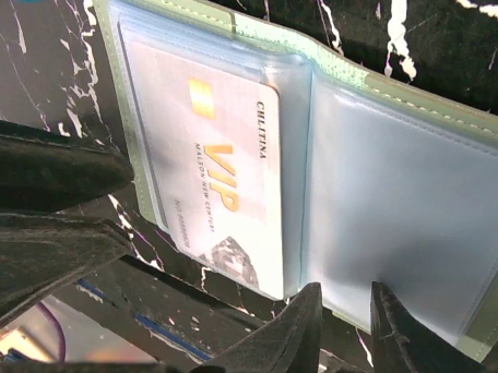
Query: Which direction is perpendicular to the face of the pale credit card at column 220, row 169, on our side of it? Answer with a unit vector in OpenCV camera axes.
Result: (-0.64, 0.47, -0.61)
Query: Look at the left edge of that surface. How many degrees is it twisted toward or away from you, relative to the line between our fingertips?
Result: Away from me by 29°.
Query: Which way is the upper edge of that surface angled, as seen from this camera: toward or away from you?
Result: Toward me.
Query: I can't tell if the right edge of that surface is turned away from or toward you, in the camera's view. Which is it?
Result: Toward me.
